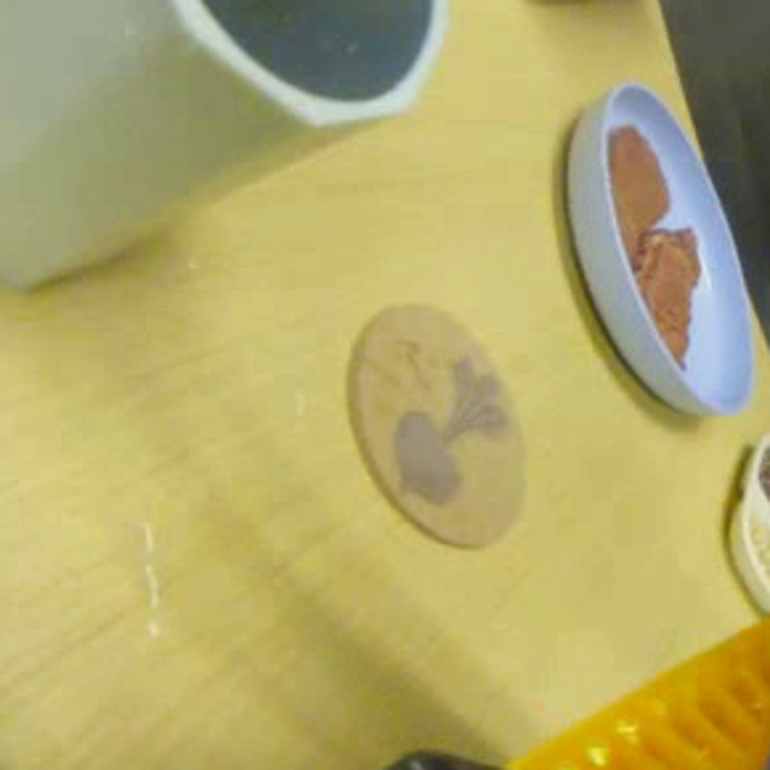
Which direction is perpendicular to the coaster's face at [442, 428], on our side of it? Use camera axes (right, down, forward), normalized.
x=0.67, y=-0.30, z=-0.67
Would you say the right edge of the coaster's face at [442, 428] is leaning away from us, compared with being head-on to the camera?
yep
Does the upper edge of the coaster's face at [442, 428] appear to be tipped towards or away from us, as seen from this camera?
away from us
